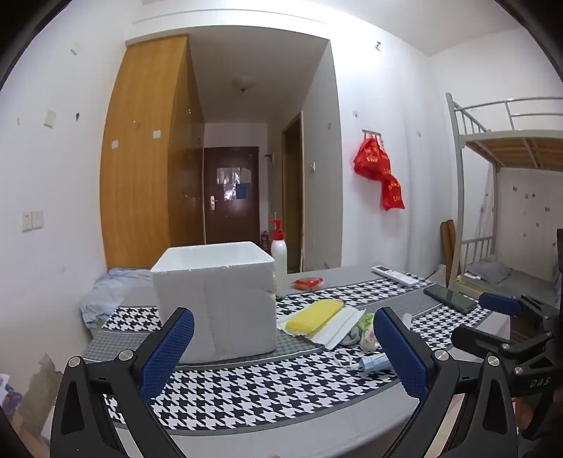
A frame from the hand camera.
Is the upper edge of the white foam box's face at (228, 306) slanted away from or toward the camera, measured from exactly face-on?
Toward.
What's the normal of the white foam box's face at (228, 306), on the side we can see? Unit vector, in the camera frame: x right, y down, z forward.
(0.36, 0.11, -0.93)
